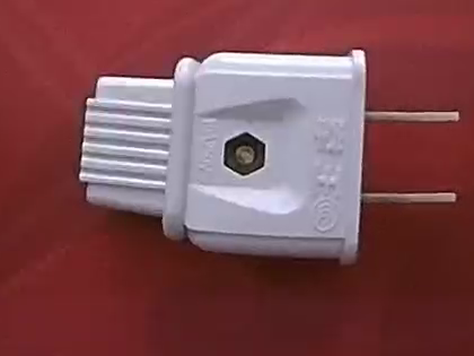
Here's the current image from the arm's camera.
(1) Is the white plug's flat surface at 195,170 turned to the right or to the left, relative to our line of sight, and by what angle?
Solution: To the left by 11 degrees
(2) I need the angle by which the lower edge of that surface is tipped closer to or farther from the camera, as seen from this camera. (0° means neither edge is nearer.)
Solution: Farther from the camera by 2 degrees
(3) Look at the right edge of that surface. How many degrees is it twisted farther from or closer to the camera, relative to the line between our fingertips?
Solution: Closer to the camera by 8 degrees
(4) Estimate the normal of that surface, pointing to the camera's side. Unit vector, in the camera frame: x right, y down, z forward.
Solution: x=-0.13, y=0.04, z=-0.99
